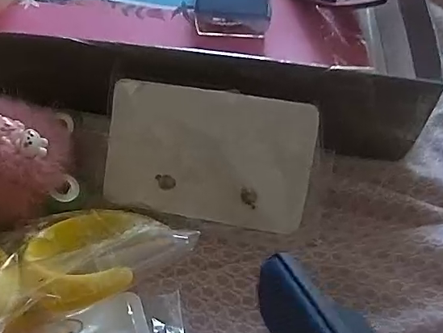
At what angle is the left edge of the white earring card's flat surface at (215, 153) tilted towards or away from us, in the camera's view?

5 degrees away

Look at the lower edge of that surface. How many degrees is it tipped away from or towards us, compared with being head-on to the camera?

7 degrees away

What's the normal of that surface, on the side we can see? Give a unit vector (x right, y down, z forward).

x=-0.07, y=0.15, z=-0.99

